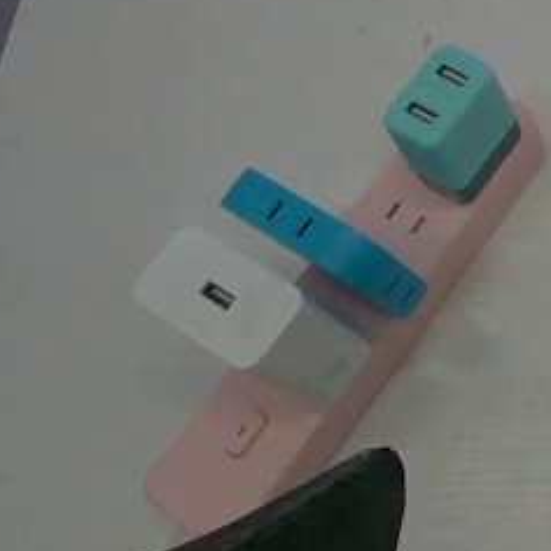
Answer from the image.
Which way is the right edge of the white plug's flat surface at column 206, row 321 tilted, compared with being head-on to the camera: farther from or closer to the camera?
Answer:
closer
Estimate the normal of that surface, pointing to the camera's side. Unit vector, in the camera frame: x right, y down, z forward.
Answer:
[-0.46, -0.35, -0.82]
